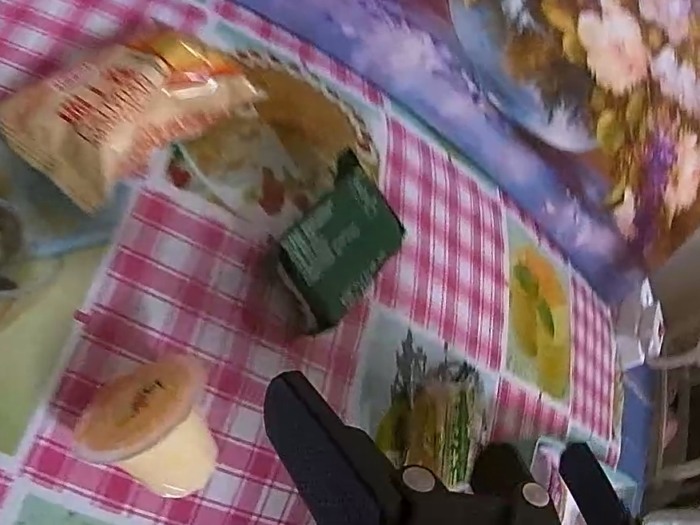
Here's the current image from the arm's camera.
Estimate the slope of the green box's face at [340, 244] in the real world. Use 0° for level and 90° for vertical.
2°
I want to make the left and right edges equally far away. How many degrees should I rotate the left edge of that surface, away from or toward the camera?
turn it 42° away from the camera
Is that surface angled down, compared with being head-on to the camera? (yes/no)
no
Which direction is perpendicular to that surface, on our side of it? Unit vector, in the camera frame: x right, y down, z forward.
x=0.65, y=-0.29, z=-0.70
